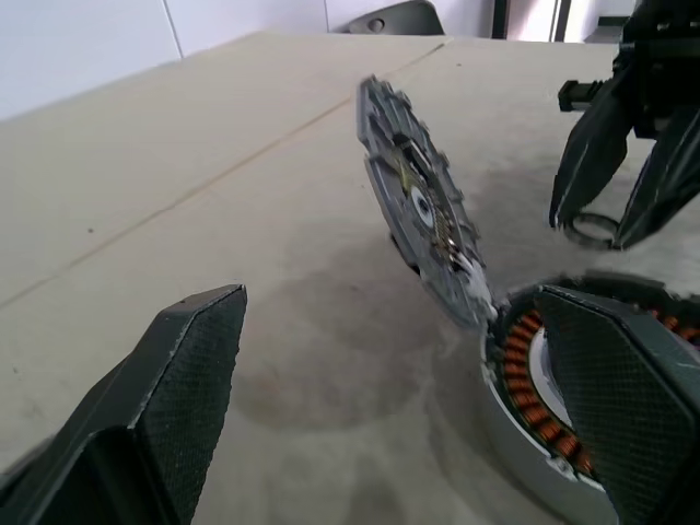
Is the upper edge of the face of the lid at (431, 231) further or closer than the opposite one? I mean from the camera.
Further
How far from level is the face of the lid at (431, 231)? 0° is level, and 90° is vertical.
59°
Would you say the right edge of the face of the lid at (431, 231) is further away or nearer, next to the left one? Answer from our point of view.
Further away
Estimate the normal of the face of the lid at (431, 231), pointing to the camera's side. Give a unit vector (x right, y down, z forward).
[0.78, -0.41, -0.48]
